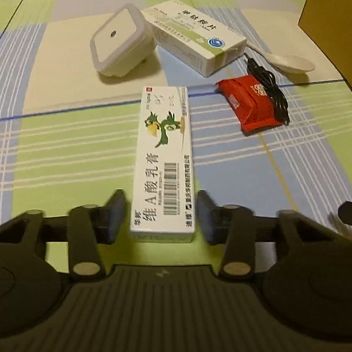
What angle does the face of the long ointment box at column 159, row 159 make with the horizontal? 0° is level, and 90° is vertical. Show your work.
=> Normal (right, down, forward): x=0.06, y=-0.50, z=-0.87
Up: x=0.10, y=-0.43, z=-0.90
Result: 5 degrees
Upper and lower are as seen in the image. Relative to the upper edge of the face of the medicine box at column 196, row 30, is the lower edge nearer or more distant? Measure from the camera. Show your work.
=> Normal (right, down, forward): x=0.09, y=-0.43, z=-0.90
Result: Nearer
